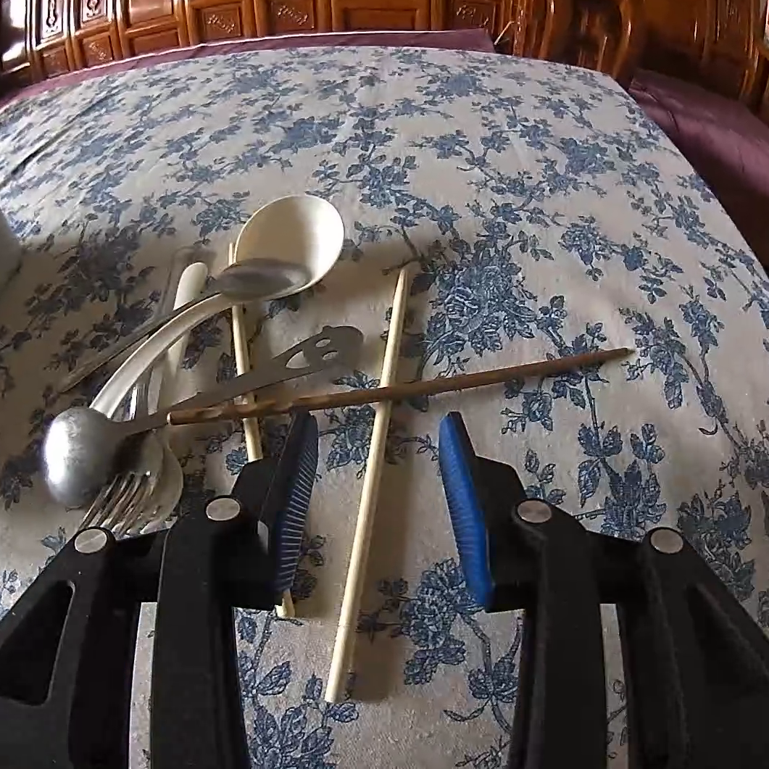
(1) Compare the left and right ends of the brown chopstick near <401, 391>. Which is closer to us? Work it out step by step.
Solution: Ends: right <632, 350>; left <167, 417>
Axis, left to right (right, down, forward): [0.99, -0.13, 0.09]
Result: left
